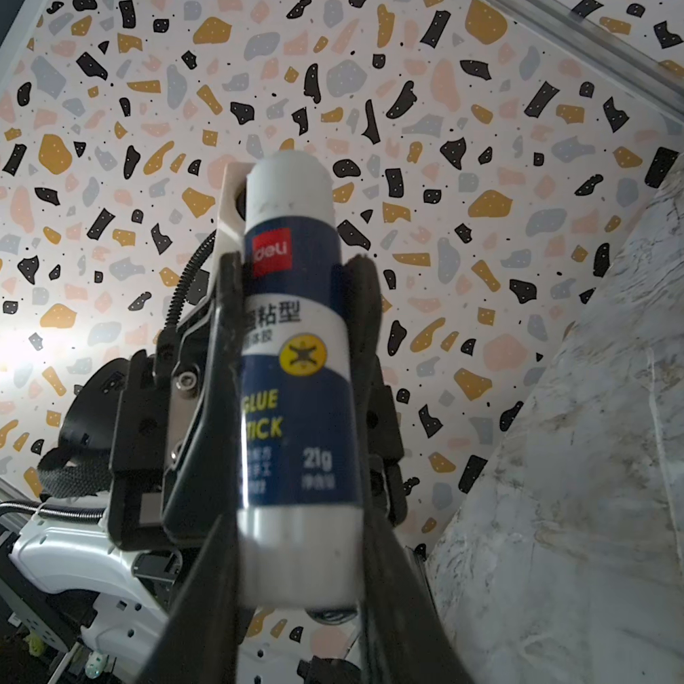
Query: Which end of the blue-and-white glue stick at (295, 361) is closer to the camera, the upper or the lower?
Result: the lower end
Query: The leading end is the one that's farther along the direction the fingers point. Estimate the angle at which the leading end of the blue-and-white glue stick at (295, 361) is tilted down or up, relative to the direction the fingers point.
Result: 36° up
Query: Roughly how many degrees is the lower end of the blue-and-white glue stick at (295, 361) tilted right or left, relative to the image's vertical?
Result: 2° right
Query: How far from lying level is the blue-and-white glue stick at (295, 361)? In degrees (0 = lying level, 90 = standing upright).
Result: 33°
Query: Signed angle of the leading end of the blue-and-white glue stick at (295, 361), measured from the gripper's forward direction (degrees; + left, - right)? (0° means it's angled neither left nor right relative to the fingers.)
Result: 3
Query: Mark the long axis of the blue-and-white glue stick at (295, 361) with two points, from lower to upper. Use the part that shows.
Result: (304, 610) and (288, 150)
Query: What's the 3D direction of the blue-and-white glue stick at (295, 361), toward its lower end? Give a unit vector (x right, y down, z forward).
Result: [0.08, 0.95, -0.32]
